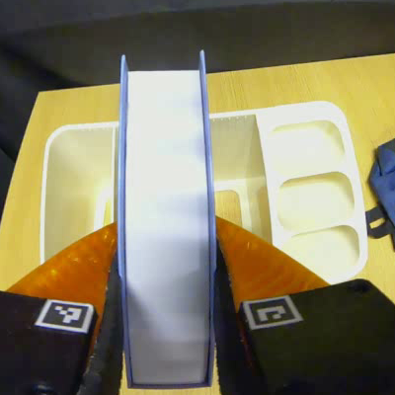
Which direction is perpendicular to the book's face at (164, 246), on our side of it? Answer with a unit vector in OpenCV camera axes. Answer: [0.10, -0.16, -0.98]
